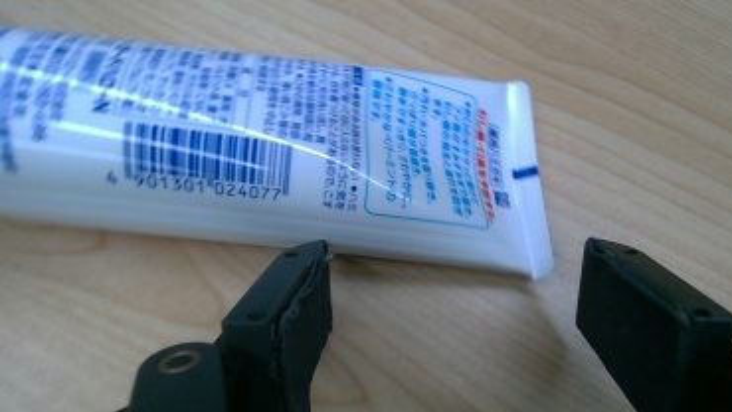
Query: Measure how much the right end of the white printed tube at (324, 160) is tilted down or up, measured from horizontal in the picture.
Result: Down by 9 degrees
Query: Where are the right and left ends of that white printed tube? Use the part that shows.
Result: (565, 198) and (0, 109)
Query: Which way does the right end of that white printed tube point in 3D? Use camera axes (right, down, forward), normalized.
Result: [0.99, 0.14, 0.03]
